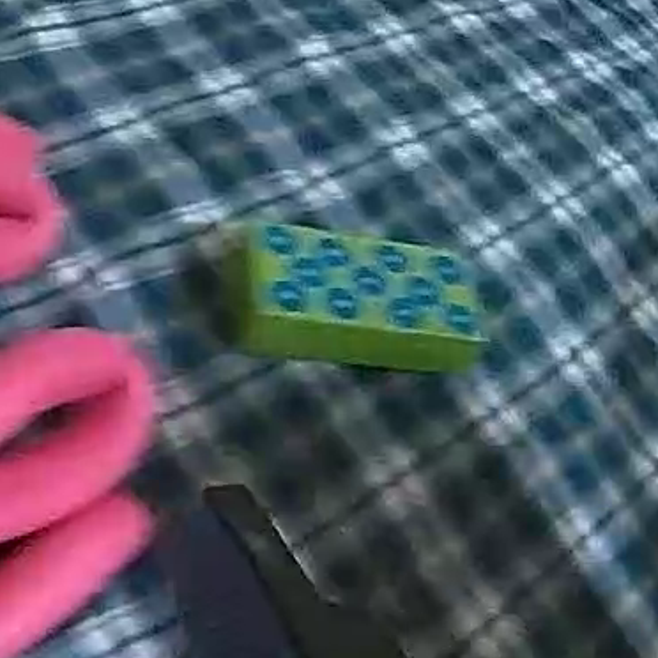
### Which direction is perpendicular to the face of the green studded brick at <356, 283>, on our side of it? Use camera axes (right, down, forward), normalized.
x=0.37, y=-0.61, z=-0.70

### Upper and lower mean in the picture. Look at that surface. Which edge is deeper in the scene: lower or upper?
the upper edge

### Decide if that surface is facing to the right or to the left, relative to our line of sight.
to the right

